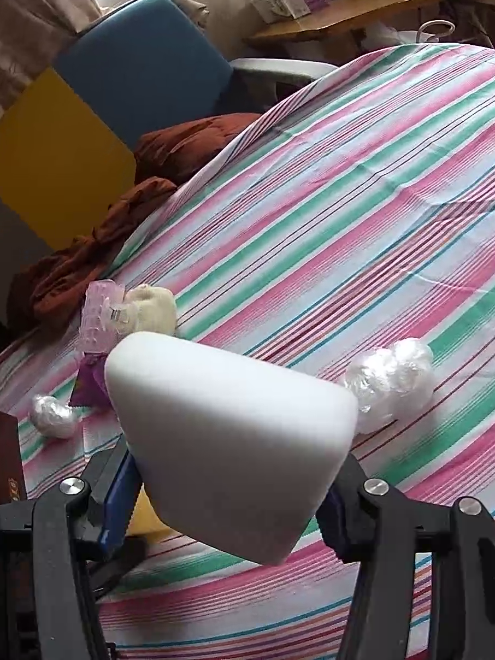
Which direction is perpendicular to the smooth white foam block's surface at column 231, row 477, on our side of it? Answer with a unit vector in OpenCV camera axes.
(-0.30, 0.54, -0.79)
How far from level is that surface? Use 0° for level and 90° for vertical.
62 deg.
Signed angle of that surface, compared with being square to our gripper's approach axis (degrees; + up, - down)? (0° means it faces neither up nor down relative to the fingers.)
-21
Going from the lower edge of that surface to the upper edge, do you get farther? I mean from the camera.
No.
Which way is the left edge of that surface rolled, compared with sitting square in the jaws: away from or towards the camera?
Away from the camera.
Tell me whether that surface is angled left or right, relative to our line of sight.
Left.
